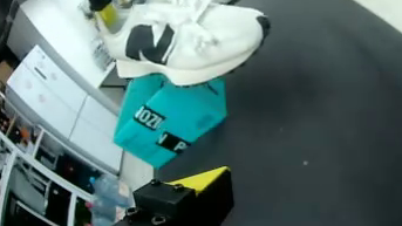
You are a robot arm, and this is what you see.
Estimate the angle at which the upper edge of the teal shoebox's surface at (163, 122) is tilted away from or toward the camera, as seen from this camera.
Toward the camera by 46 degrees.
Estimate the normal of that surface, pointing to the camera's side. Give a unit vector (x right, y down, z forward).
x=0.02, y=0.69, z=-0.73
